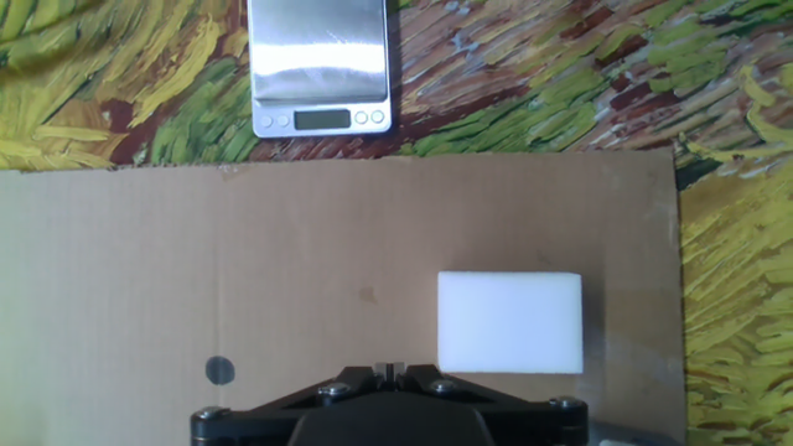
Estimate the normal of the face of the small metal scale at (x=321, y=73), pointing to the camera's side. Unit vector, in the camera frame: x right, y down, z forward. (0.01, 0.01, -1.00)
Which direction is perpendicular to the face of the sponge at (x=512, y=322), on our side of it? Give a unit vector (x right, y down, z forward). (-0.04, -0.06, -1.00)
